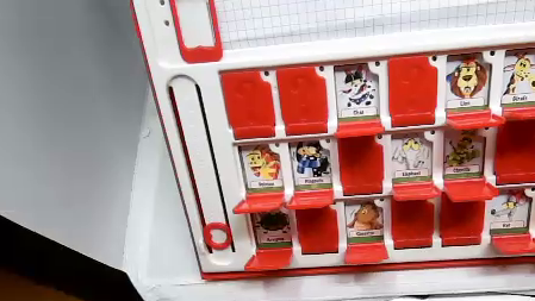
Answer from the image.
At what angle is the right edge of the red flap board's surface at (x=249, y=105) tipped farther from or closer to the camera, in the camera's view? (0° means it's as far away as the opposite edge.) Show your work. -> Normal (right, down, forward): x=-0.23, y=0.14, z=-0.96
Result: 16 degrees closer to the camera
